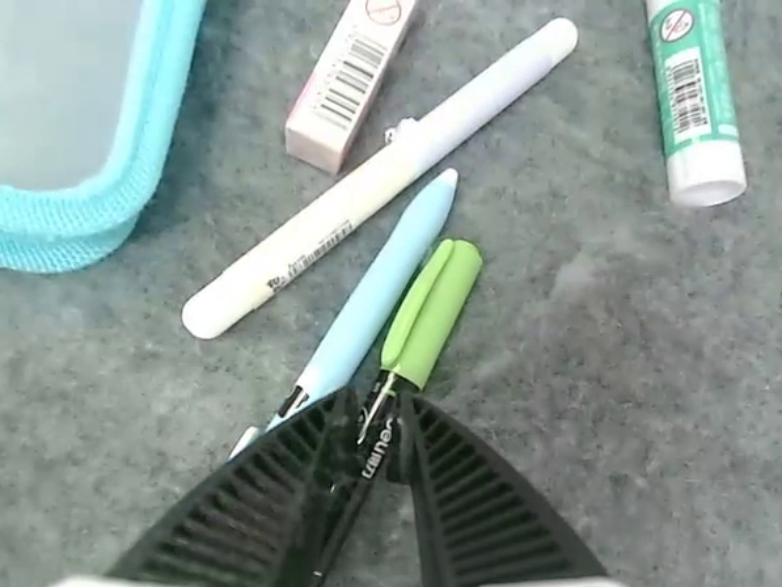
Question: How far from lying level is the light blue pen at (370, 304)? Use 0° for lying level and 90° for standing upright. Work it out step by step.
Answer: Ends: upper (457, 172); lower (283, 438)
Axis, lower to upper (right, down, forward): [0.51, -0.79, 0.35]
Up: [0.15, -0.25, -0.95]
Result: 3°

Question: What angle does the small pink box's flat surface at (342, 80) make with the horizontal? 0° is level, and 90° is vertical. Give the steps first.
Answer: Normal (right, down, forward): [0.43, -0.08, -0.90]
Up: [0.15, -0.25, -0.95]
Result: 19°

